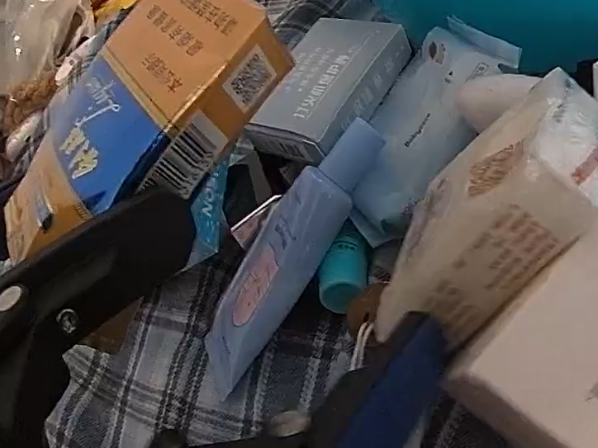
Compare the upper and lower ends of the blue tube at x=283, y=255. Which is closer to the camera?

the upper end

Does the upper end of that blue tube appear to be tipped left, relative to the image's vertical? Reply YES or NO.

NO

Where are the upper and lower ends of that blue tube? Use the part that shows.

x=374, y=128 and x=208, y=390

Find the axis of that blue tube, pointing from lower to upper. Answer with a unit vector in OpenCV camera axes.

(0.58, -0.78, -0.24)

